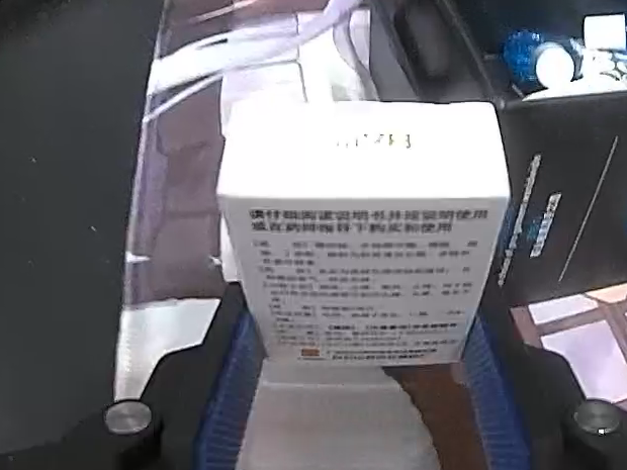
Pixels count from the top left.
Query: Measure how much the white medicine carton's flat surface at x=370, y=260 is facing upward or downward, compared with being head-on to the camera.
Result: downward by 57 degrees
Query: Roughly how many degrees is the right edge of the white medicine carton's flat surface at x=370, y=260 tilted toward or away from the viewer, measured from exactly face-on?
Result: toward the viewer by 1 degree
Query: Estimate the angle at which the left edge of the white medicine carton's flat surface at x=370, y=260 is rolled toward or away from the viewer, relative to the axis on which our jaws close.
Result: away from the viewer by 1 degree
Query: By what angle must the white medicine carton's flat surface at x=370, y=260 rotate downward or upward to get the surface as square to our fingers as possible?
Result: turn it upward by 30 degrees
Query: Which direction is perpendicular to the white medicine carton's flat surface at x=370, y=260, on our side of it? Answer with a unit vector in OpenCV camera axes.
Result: [-0.07, 0.81, -0.58]
